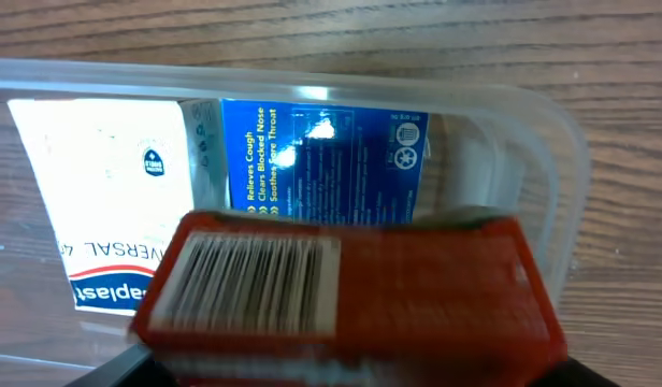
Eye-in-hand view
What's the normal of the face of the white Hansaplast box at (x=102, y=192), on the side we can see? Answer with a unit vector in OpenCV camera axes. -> [-0.15, 0.34, -0.93]
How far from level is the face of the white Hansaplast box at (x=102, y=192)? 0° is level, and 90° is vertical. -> 1°
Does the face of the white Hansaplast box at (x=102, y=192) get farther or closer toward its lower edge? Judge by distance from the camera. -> farther
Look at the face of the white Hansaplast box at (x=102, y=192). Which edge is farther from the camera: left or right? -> left
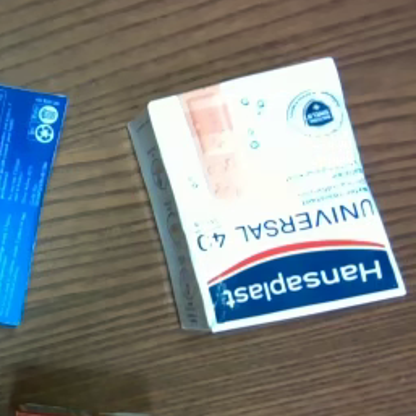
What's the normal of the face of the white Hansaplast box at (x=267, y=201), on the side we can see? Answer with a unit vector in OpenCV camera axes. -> [0.37, -0.17, -0.91]
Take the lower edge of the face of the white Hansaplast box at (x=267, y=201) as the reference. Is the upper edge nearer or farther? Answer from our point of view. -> farther
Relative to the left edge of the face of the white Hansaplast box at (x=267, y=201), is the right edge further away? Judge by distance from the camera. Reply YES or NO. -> YES
